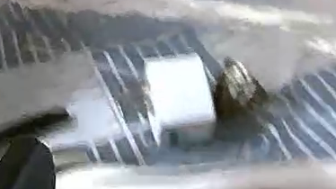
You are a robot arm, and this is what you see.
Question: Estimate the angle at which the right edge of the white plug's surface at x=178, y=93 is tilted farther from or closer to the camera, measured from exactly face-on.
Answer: 6° closer

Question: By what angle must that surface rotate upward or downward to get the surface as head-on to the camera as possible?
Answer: turn it 20° down

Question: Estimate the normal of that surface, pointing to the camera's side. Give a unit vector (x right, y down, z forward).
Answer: [-0.12, -0.34, -0.93]

